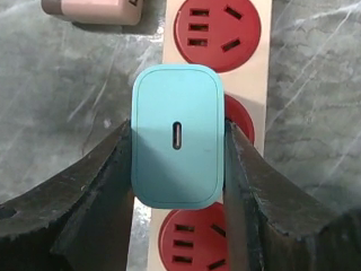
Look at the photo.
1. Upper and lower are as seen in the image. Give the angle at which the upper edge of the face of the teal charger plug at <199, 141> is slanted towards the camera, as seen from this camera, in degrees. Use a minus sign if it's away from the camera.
0
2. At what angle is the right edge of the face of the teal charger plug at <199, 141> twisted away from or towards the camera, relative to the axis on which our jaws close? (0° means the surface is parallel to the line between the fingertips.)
Towards the camera by 4°
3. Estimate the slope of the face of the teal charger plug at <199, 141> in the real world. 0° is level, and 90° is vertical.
10°
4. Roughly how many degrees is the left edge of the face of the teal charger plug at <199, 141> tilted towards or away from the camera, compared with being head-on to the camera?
Away from the camera by 4°
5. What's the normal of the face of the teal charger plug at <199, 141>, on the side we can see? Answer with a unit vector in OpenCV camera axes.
[-0.12, -0.02, -0.99]
